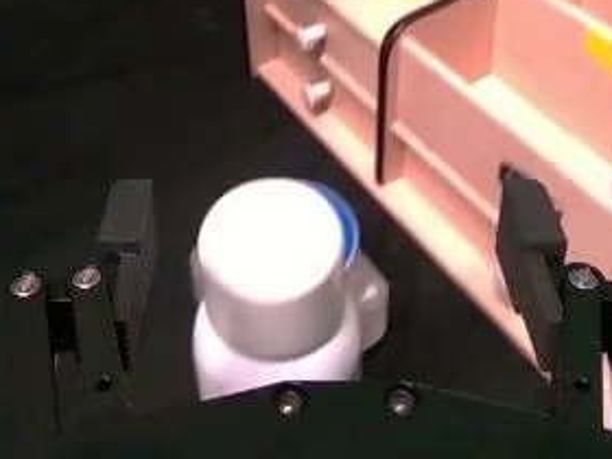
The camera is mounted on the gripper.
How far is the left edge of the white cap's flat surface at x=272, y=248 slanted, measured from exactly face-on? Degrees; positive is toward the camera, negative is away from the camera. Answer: -5
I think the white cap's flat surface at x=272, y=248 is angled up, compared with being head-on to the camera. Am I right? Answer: yep
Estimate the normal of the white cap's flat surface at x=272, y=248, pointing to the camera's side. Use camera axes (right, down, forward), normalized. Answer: (-0.04, -0.56, -0.82)
